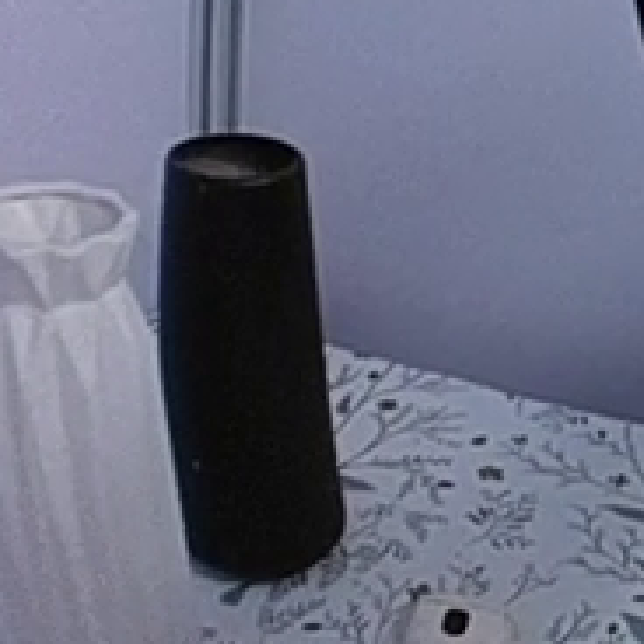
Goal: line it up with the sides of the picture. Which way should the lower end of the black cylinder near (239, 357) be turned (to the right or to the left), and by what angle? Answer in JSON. {"turn": "left", "degrees": 6}
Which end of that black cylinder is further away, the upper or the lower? The lower end
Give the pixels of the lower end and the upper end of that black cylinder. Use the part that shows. (273, 578) and (223, 134)
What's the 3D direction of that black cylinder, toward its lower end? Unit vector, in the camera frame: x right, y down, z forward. x=0.05, y=0.93, z=0.37
